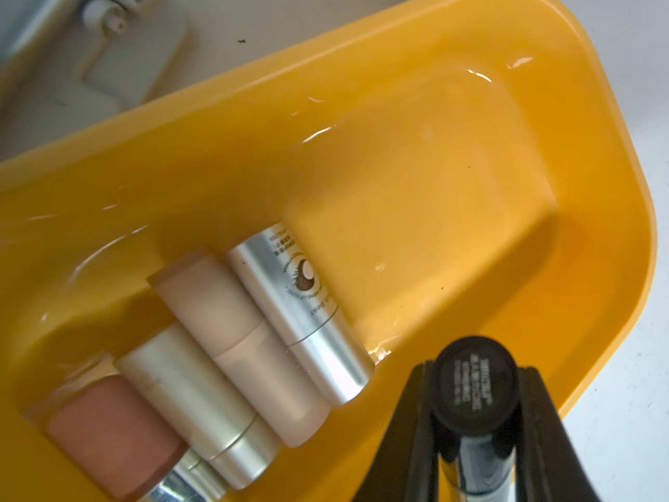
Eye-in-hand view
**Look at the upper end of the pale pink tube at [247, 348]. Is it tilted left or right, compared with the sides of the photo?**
Left.

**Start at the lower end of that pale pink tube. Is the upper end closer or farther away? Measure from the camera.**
Closer.

